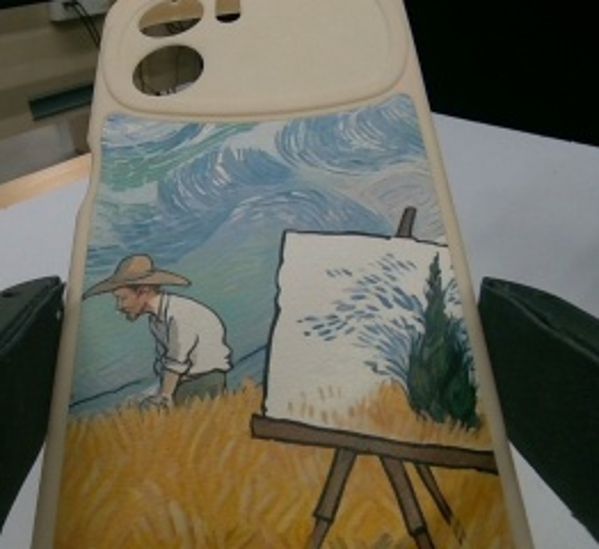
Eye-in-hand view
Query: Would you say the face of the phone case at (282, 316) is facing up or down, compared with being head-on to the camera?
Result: Up
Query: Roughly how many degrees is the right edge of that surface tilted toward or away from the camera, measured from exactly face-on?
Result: Away by 4°
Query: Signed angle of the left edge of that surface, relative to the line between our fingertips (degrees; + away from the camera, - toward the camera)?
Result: 3
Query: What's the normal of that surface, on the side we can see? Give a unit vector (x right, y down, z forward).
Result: (0.09, -0.40, -0.91)
